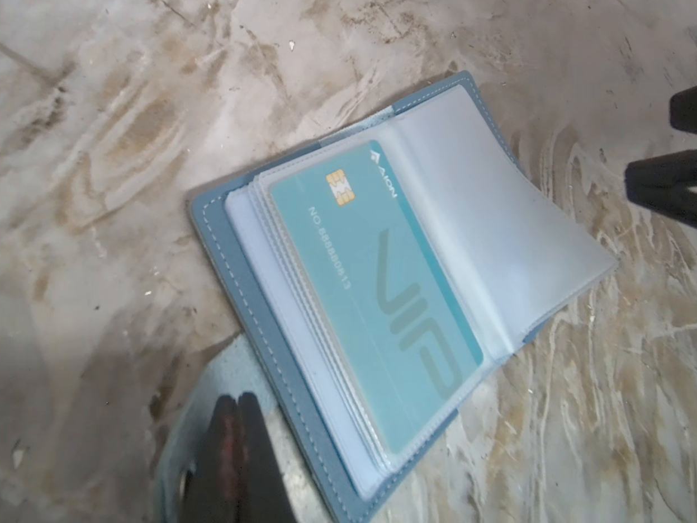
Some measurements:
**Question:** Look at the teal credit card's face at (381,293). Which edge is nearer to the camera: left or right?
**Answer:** Left.

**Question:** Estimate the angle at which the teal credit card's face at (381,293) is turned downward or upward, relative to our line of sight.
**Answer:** Up by 7 degrees.

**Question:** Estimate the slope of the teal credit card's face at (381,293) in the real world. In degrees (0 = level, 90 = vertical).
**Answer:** 1 degree.

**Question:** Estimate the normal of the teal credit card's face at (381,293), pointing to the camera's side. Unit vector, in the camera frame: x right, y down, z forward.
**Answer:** x=0.60, y=-0.15, z=-0.79

